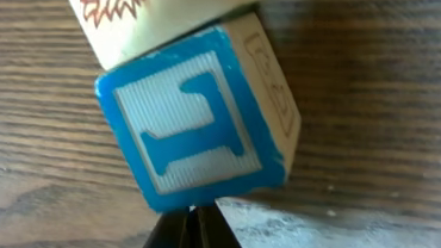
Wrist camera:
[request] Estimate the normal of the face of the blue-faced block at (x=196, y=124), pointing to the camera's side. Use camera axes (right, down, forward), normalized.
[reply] x=-0.18, y=0.36, z=-0.92
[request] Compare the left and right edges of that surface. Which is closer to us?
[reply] right
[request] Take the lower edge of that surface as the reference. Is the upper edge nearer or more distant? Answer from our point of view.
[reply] nearer
